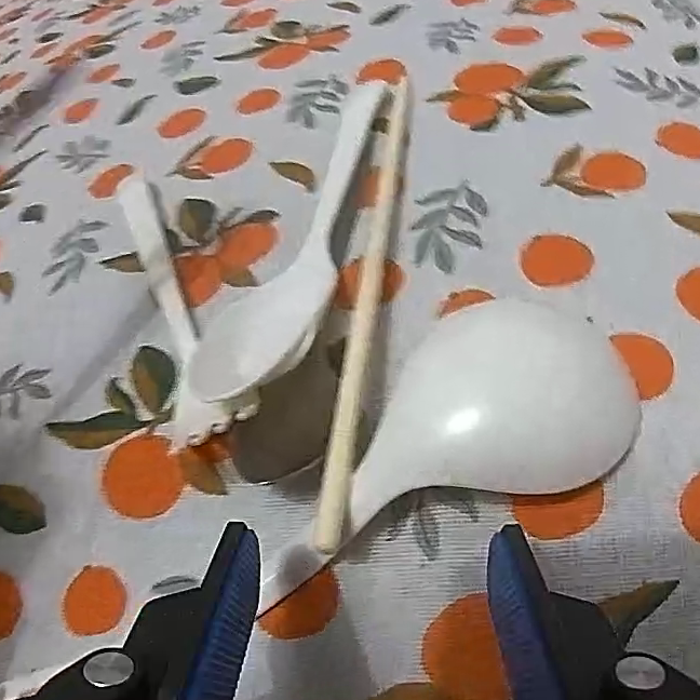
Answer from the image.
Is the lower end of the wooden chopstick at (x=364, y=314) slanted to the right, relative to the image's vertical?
no

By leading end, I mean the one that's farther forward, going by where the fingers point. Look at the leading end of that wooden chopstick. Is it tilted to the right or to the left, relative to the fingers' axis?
to the right

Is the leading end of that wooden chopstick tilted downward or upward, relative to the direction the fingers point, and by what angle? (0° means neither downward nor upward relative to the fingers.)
36° upward

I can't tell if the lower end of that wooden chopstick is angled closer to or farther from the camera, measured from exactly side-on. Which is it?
closer to the camera

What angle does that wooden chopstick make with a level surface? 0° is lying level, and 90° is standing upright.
7°

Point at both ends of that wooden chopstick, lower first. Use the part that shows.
(x=323, y=552) and (x=407, y=77)

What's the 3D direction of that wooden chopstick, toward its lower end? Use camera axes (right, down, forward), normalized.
(-0.14, 0.74, -0.66)

